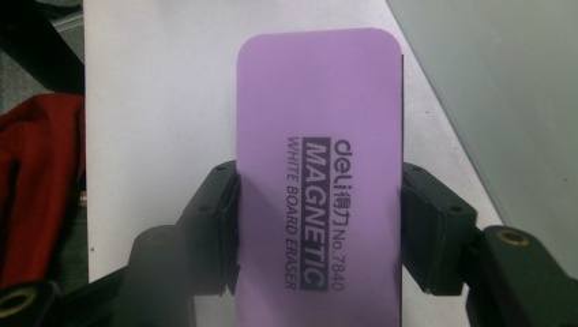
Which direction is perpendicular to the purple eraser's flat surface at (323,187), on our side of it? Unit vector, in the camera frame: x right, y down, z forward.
(-0.16, -0.04, -0.99)
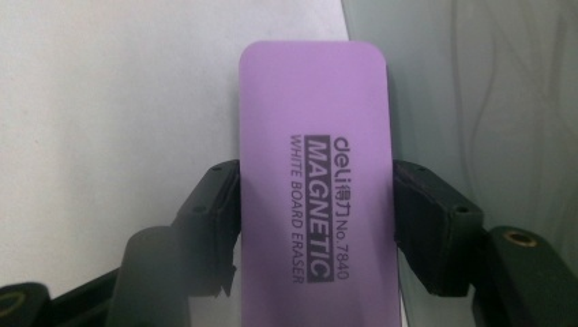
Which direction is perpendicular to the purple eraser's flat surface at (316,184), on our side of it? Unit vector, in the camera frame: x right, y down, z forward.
(0.03, -0.08, -1.00)
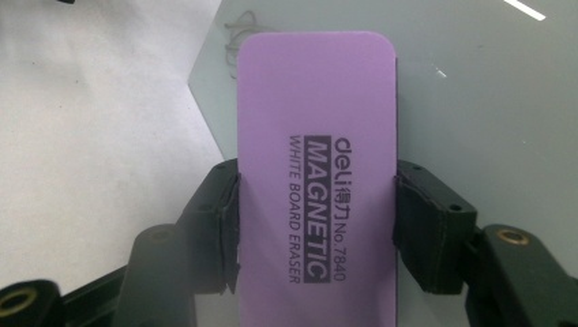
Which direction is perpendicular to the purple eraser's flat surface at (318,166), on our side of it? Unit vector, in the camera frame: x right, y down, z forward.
(-0.05, 0.02, -1.00)
